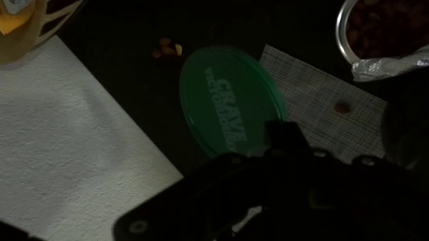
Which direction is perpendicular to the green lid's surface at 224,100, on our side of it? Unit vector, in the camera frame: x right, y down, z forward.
x=-0.58, y=0.39, z=-0.72
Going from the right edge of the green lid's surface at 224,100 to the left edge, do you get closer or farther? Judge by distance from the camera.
Farther.
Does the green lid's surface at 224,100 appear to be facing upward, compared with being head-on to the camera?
No.
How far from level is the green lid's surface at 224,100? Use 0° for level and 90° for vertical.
8 degrees.
